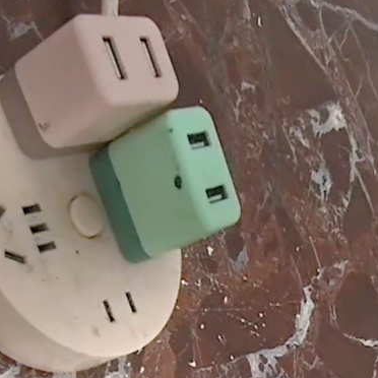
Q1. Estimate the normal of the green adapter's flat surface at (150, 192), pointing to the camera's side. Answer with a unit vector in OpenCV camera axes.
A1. [-0.58, 0.21, -0.79]

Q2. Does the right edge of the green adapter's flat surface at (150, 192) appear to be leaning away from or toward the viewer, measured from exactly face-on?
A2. toward

